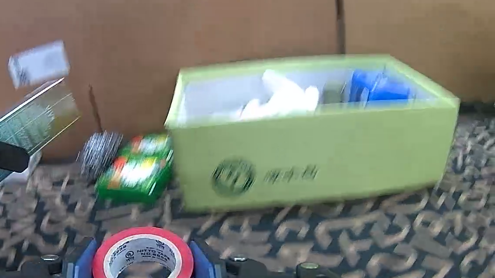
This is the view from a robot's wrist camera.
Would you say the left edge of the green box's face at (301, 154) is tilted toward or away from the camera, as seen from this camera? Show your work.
Normal (right, down, forward): (0.13, 0.46, -0.88)
Result: Toward

